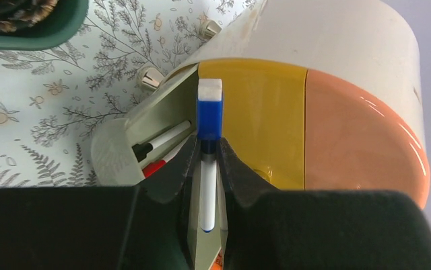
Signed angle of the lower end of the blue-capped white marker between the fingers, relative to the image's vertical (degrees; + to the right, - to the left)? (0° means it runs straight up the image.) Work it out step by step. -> Ends: lower (207, 232); upper (208, 78)
Result: 0
